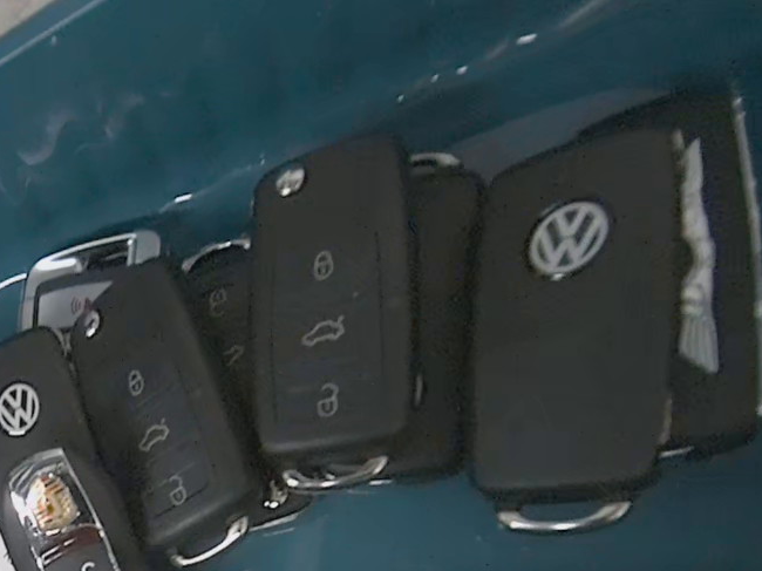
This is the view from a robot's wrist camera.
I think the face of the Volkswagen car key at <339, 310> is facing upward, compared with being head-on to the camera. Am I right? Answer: Yes
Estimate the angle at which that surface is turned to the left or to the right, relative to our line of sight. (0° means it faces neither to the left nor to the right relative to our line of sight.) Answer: 10° left
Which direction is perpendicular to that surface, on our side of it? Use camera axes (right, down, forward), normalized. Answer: (-0.13, -0.29, -0.95)
